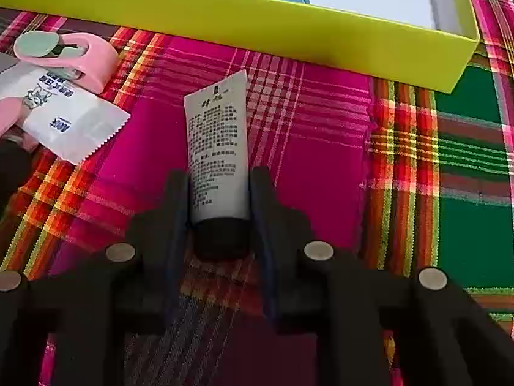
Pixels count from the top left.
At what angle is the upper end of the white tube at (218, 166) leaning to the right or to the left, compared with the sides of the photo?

1° left.

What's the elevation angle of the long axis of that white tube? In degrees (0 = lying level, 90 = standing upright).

5°.

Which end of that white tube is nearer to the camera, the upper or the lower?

Lower.

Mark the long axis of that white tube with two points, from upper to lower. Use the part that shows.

(216, 70) and (219, 262)

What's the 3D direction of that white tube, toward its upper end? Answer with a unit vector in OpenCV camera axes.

x=-0.07, y=-0.88, z=0.47

